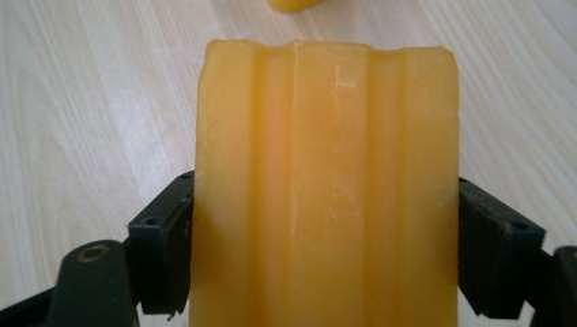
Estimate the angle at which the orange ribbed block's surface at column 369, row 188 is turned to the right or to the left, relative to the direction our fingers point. 4° right.
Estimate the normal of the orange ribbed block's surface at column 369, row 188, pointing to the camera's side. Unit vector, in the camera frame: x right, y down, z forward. x=0.07, y=-0.03, z=-1.00
